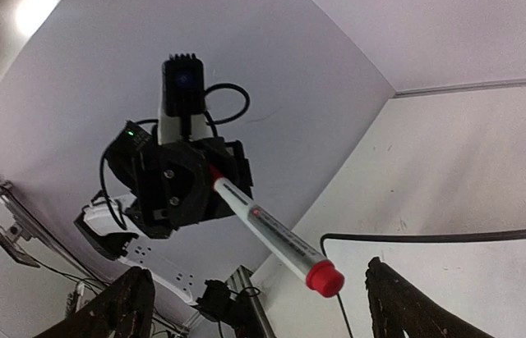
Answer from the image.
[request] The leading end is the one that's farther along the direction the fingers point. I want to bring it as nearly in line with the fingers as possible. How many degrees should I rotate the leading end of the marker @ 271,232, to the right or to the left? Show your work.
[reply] Ends: left 206,171; right 339,290
Axis, right to left (right, down, forward): (-0.49, -0.30, 0.82)
Fingers: (-0.02, -0.53, 0.85)
Result: turn it 29 deg to the right
